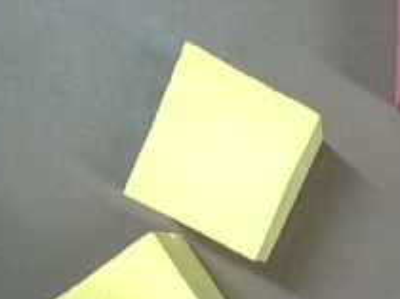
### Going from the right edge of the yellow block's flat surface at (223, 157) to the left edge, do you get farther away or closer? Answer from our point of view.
farther away

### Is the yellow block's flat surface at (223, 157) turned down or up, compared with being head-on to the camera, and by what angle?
up by 7 deg

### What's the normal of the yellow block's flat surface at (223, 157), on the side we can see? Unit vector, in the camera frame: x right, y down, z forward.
(-0.17, -0.12, -0.98)

